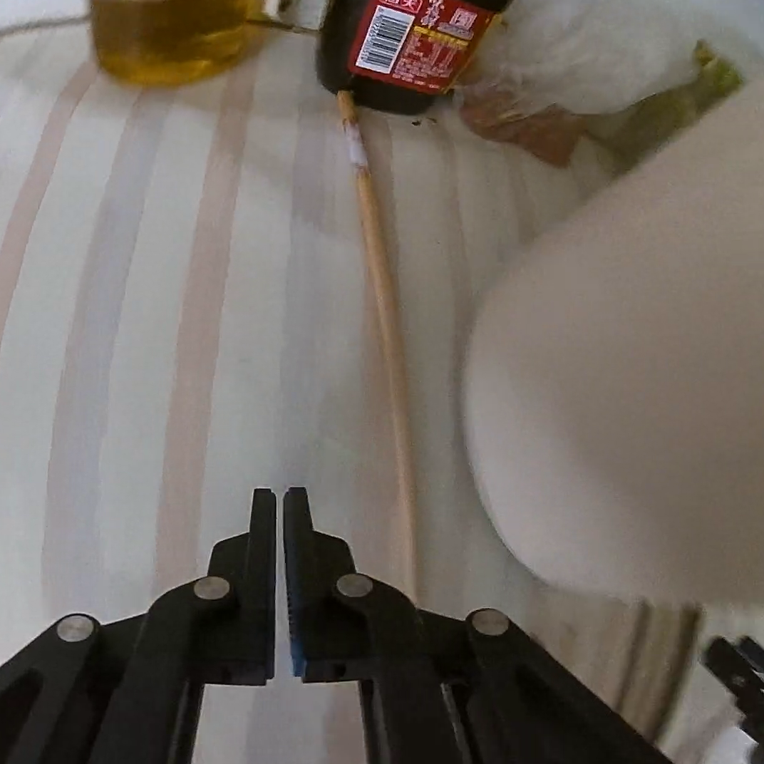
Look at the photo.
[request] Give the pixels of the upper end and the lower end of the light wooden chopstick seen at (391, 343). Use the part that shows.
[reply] (342, 90) and (410, 601)
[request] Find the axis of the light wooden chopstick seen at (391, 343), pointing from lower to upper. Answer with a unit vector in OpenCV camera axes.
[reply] (-0.11, -0.98, 0.16)
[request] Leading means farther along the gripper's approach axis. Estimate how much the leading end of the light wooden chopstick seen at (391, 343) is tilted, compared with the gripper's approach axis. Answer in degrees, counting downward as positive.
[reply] -64
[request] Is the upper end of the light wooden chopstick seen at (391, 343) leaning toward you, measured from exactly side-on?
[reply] Nope
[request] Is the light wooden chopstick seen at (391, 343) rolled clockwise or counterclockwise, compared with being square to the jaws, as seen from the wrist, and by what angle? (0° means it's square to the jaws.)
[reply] Counterclockwise by 4 degrees
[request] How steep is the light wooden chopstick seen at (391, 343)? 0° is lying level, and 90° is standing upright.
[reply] 1 degree
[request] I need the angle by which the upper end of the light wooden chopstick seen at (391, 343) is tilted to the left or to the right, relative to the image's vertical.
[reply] To the left by 8 degrees
